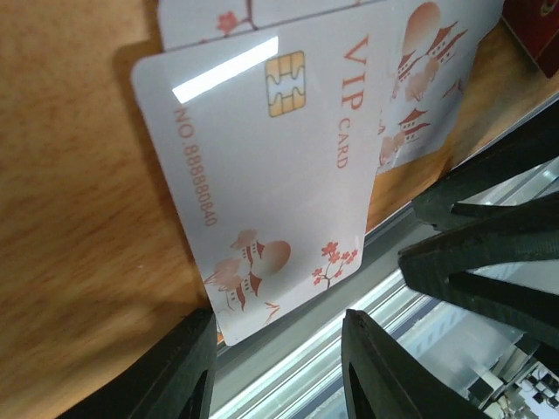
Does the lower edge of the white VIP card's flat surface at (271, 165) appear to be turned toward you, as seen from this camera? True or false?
False.
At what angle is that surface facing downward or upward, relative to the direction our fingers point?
12° downward.
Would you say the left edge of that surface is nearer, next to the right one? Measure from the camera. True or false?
True.
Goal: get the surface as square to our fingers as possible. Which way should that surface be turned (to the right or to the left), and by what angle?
Turn it 32° to the left.
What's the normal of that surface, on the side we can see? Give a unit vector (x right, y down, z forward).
[0.52, 0.53, -0.67]
